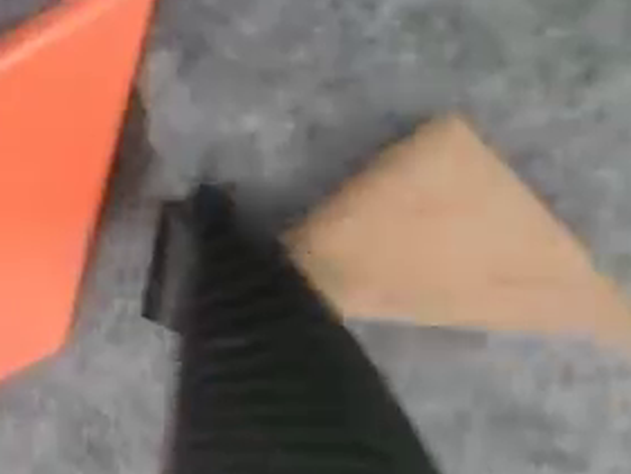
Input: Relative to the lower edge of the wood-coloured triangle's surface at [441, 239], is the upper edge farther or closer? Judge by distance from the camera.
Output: closer
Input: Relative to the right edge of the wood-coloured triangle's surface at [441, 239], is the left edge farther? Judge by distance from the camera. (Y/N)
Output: N
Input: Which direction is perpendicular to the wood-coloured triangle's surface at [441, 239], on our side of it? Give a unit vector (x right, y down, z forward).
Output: [0.30, 0.57, -0.76]
